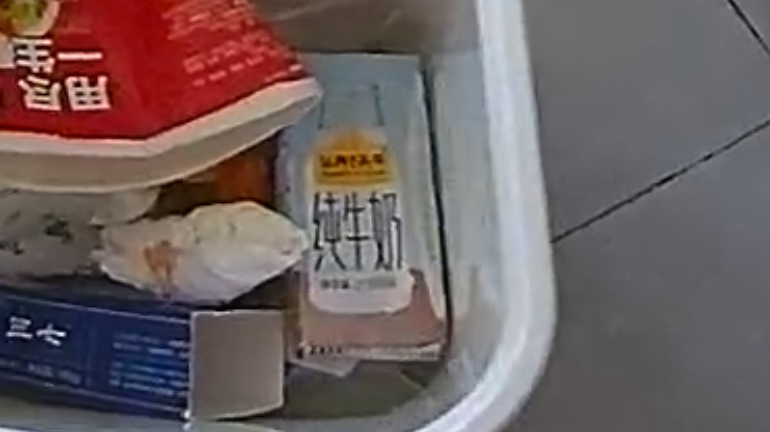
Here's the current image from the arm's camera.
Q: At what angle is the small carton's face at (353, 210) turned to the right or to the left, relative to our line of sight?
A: 3° to the left
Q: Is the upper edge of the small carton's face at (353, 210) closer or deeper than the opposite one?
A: Deeper
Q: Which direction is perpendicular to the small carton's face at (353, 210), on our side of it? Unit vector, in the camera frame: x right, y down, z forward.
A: [-0.03, -0.33, -0.94]
